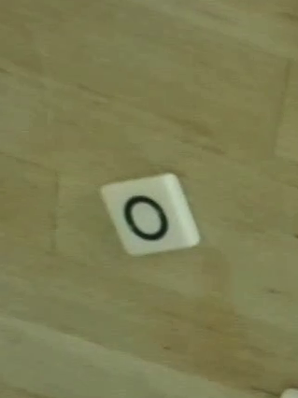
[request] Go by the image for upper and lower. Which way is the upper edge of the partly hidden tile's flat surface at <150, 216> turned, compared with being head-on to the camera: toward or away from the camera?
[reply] Toward.
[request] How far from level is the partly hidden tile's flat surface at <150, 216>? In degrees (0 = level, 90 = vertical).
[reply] 3 degrees.
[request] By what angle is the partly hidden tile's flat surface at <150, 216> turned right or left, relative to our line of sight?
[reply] Left by 32 degrees.
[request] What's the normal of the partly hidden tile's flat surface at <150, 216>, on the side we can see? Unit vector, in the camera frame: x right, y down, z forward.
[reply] (-0.51, 0.26, -0.82)
